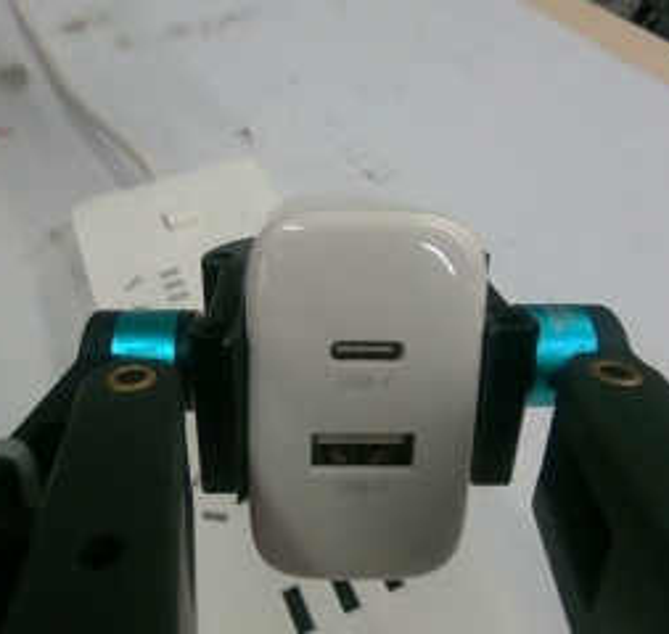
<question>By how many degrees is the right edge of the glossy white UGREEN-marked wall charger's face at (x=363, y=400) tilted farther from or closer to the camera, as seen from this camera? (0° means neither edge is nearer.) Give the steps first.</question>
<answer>Normal (right, down, forward): (0.04, 0.21, -0.98)
Result: 5 degrees farther</answer>
